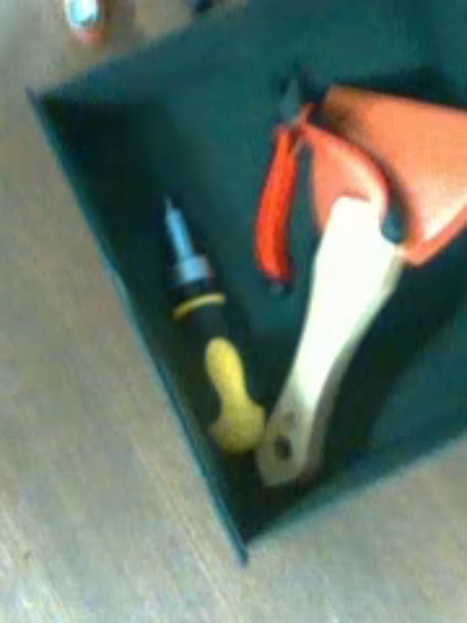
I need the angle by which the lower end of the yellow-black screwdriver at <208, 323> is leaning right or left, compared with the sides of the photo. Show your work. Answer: Ends: lower <251, 450>; upper <167, 201>
Result: right by 19°
